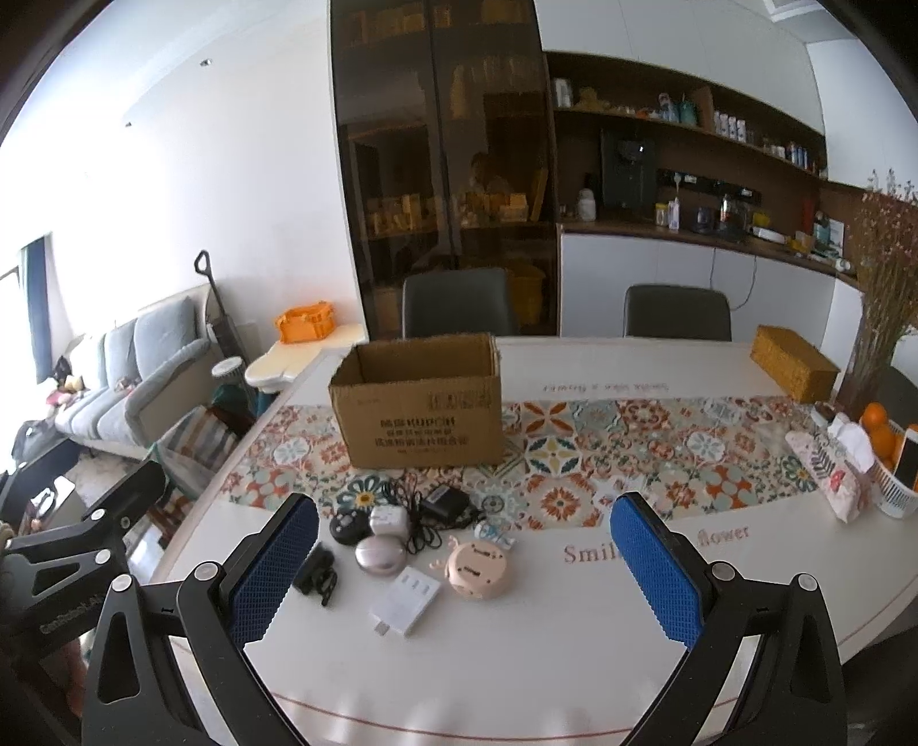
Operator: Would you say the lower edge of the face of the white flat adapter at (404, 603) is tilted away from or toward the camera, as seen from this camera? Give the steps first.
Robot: Normal (right, down, forward): (-0.09, -0.87, -0.48)
Result: toward the camera
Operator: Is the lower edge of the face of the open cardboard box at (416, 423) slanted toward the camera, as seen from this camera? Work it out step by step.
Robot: Normal (right, down, forward): (-0.05, 0.49, -0.87)
Result: no
